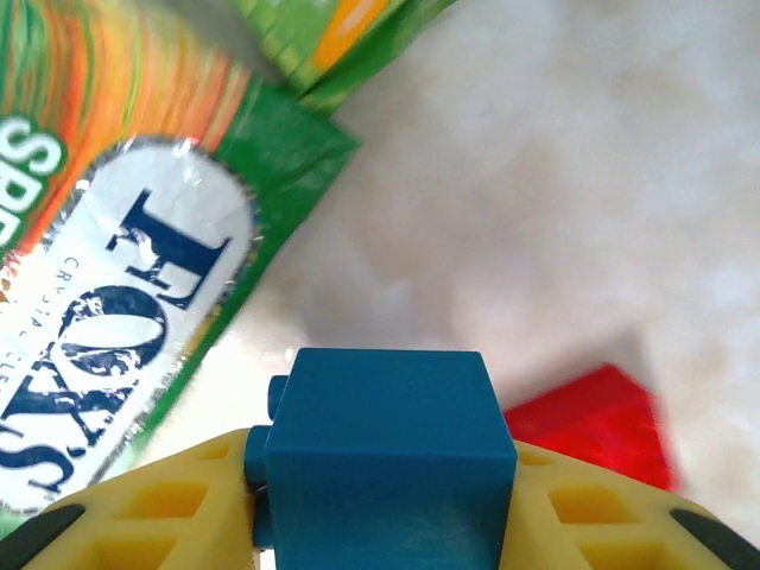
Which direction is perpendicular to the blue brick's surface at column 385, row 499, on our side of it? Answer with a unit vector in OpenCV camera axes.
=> x=-0.01, y=0.33, z=-0.94
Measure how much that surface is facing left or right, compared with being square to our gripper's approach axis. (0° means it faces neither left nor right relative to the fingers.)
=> left by 1 degree
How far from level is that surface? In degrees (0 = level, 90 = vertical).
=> 7 degrees
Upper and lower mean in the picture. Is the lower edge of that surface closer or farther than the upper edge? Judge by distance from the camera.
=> farther
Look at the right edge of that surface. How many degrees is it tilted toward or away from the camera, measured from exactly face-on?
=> 0 degrees
